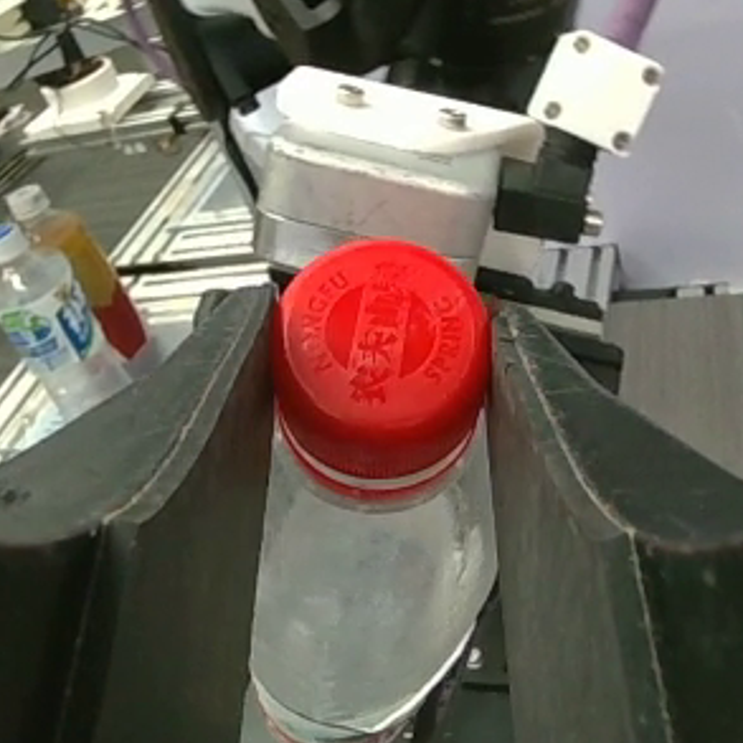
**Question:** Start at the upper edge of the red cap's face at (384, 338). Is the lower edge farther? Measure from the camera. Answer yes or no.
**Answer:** no

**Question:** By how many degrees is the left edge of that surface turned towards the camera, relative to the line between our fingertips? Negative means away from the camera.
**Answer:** 2

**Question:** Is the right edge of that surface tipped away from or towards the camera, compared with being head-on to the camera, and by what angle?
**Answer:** away by 2°

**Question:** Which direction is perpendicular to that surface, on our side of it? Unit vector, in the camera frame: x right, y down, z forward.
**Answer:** (0.02, -0.30, -0.95)

